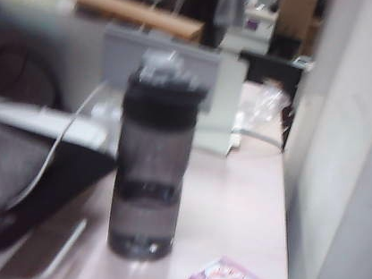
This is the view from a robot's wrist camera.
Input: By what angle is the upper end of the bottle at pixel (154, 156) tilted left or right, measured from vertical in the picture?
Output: Right by 10°.
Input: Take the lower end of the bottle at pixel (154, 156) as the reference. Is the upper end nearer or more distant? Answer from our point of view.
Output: Nearer.
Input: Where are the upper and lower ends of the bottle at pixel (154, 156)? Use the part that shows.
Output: (172, 51) and (136, 259)
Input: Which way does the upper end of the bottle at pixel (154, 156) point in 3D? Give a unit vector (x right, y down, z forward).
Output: x=0.19, y=-0.90, z=-0.39
